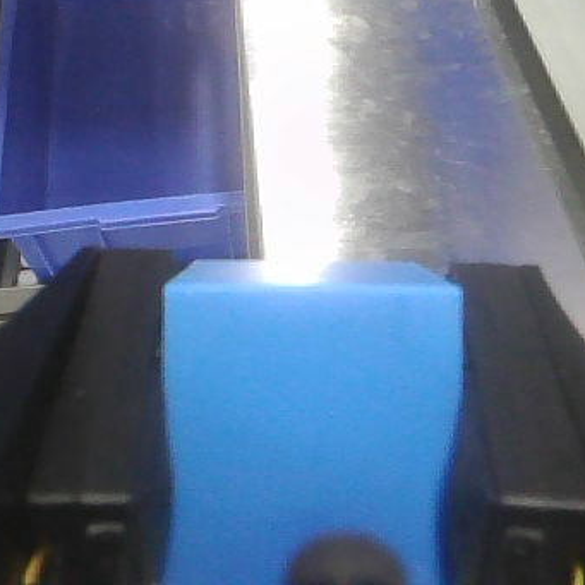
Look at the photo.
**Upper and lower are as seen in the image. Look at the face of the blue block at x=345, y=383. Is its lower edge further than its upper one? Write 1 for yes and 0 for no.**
1

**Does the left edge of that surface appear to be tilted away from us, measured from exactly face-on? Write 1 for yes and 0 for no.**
0

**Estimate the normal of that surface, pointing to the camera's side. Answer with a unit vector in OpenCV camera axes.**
x=0.10, y=0.32, z=-0.94

